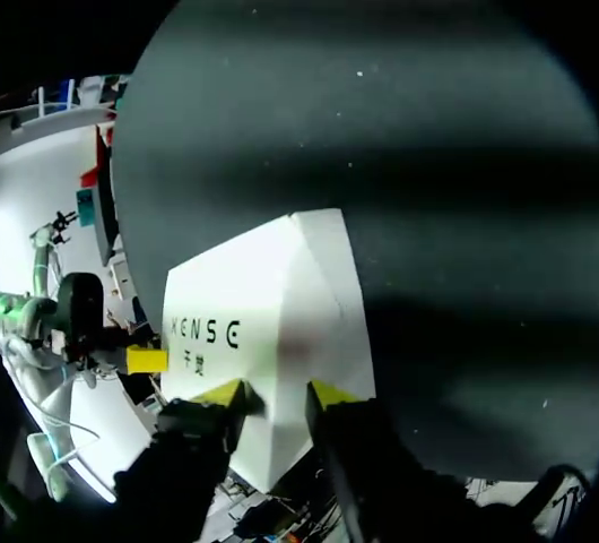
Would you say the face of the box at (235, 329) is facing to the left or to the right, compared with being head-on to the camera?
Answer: Left.
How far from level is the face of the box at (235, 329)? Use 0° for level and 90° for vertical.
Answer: 26°.
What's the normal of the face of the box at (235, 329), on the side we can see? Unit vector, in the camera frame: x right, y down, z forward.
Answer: [-0.67, -0.19, -0.72]
